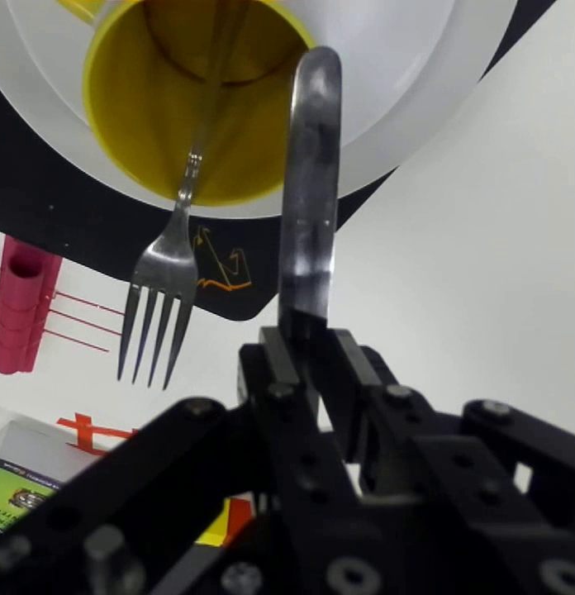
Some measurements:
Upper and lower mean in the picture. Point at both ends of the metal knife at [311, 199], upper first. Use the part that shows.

[324, 46] and [300, 338]

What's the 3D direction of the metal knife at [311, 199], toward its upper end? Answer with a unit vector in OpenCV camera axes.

x=0.08, y=-0.99, z=-0.13

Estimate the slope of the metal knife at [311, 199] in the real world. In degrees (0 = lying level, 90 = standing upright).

43°

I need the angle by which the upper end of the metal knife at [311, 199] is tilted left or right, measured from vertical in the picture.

5° right

